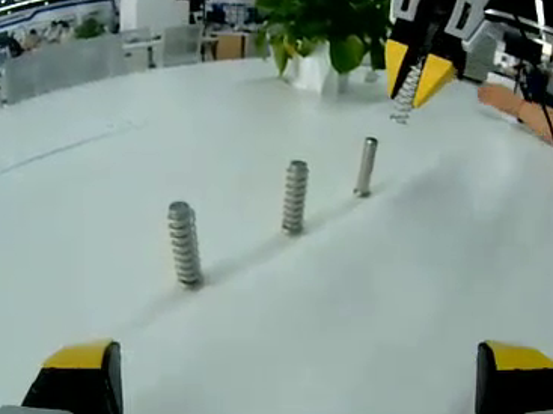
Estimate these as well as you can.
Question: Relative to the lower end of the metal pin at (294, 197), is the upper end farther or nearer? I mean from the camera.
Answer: Nearer

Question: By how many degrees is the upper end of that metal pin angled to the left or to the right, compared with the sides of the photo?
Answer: 6° to the right

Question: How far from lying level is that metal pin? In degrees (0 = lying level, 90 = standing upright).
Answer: 89°

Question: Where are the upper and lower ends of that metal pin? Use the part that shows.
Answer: (298, 160) and (290, 234)

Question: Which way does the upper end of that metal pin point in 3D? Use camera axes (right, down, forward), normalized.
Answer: (0.06, -0.85, -0.53)

